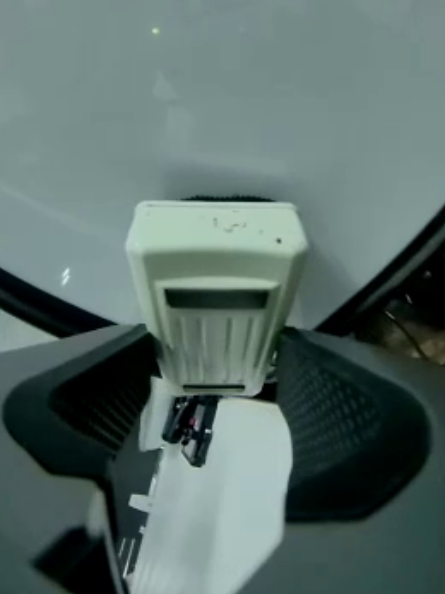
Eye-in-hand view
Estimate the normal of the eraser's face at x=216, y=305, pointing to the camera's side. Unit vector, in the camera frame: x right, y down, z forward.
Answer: x=0.01, y=0.72, z=-0.69
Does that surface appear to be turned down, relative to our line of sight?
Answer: yes
